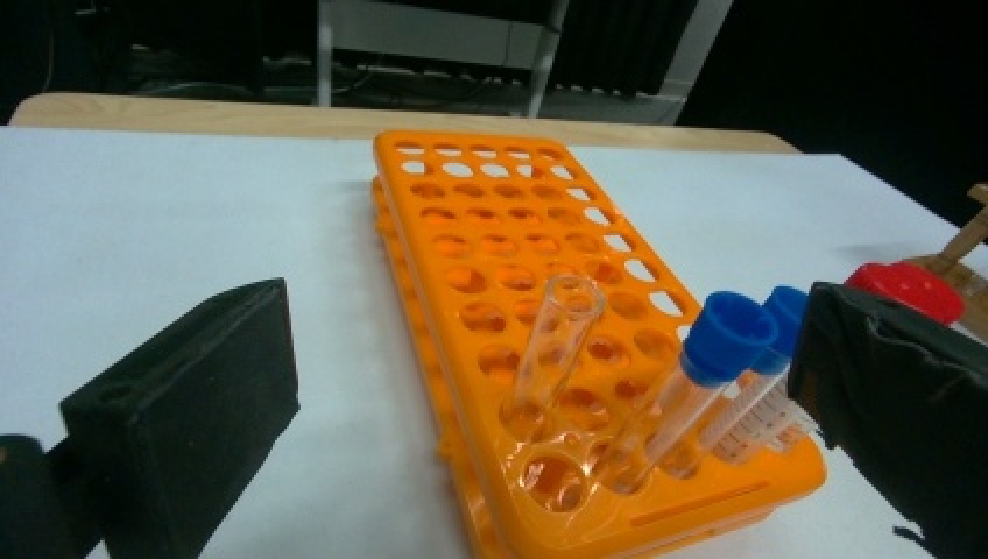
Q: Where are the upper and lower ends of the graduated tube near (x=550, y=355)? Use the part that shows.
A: (x=585, y=277) and (x=513, y=436)
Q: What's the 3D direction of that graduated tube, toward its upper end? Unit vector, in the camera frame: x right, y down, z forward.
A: x=0.19, y=-0.70, z=-0.69
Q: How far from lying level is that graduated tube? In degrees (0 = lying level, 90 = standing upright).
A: 86°
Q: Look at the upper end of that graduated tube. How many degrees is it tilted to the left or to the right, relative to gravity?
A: 0°
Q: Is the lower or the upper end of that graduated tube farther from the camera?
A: Lower
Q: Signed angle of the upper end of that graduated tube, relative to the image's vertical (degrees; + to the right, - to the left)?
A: 24
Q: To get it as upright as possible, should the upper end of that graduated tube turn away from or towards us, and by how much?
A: Turn it away from us by 4°
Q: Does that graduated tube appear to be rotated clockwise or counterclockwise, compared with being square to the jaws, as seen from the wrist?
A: CW
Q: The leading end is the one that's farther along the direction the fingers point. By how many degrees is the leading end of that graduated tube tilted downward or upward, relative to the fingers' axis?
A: Down by 63°
